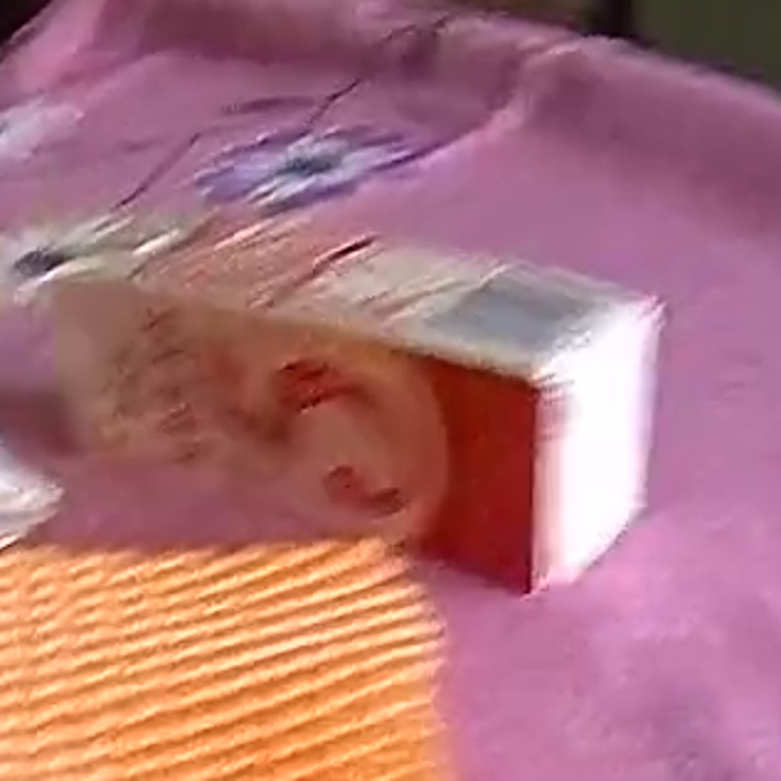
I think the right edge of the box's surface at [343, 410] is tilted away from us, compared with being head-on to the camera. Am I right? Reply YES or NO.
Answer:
NO
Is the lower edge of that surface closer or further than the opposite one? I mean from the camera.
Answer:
further
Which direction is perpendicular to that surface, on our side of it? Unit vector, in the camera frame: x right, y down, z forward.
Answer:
x=-0.54, y=0.43, z=-0.72
